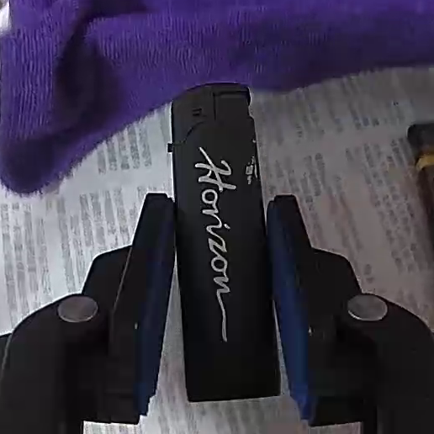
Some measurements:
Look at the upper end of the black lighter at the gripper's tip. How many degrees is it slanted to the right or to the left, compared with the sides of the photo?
Left by 5 degrees.
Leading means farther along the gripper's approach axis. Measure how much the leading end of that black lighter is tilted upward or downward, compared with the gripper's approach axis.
Up by 43 degrees.
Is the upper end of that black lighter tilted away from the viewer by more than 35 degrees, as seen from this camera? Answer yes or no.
No.
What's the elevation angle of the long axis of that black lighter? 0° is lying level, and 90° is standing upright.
3 degrees.
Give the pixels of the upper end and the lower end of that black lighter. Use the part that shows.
207,85 and 234,399
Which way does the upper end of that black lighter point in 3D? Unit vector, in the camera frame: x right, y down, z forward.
(-0.08, -0.96, 0.28)
